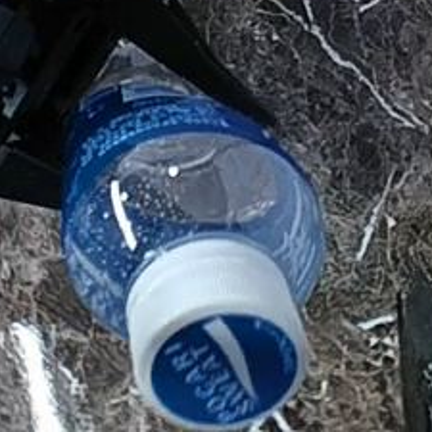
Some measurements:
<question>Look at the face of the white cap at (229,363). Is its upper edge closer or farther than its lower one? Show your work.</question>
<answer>Normal (right, down, forward): x=0.07, y=0.36, z=-0.93
Result: Closer.</answer>
